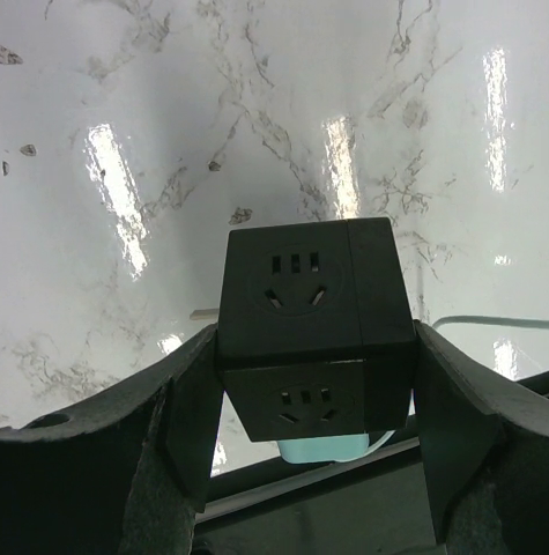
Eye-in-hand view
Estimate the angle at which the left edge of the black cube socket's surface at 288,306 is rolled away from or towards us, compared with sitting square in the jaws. 2° away from us
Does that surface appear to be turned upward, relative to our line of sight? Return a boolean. True
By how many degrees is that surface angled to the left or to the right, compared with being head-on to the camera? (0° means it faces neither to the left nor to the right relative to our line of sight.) 8° to the left
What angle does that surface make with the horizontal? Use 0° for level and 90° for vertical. 63°
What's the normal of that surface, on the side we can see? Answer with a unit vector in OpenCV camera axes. (-0.13, -0.67, -0.74)
